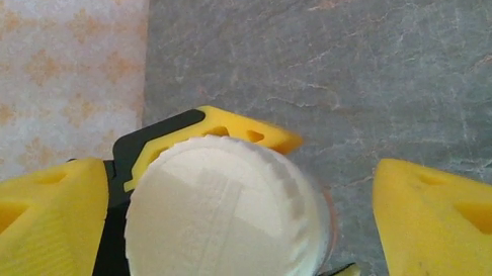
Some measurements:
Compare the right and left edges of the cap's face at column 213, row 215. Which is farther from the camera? the left edge
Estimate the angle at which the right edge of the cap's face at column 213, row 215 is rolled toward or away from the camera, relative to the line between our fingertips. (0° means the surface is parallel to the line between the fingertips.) toward the camera by 17 degrees
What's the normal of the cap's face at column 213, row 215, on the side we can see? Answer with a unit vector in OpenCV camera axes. (-0.28, -0.09, -0.95)
